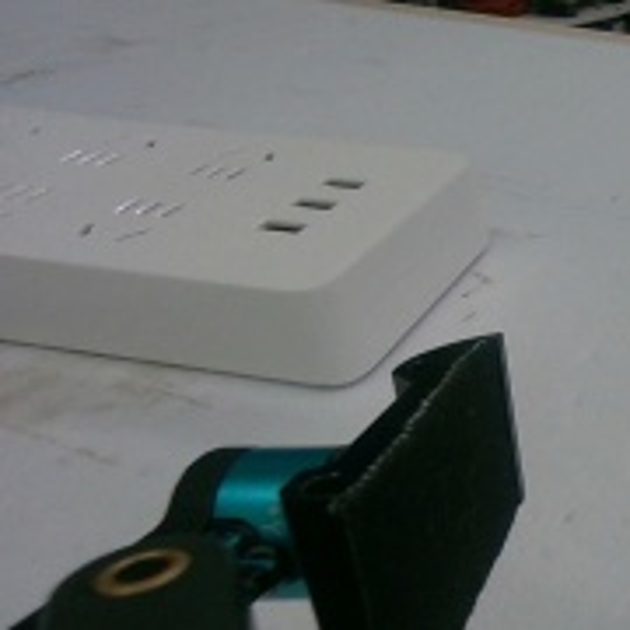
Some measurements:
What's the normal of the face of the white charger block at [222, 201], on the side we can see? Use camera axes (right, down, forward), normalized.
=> x=-0.28, y=-0.82, z=-0.49
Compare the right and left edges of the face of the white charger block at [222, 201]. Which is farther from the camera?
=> The left edge.
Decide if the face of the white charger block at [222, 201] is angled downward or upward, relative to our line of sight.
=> Upward.
